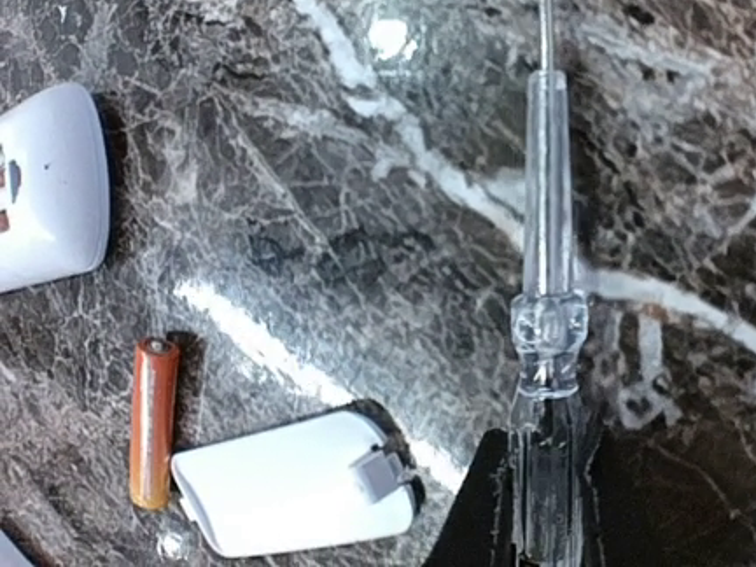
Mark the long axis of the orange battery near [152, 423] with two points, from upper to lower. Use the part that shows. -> [159, 338] and [149, 509]
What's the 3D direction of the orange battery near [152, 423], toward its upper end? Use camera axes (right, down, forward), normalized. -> x=0.24, y=-0.93, z=-0.27
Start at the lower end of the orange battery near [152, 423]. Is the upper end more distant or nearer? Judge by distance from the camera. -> nearer
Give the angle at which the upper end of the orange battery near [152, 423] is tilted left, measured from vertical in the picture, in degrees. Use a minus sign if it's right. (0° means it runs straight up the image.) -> -3
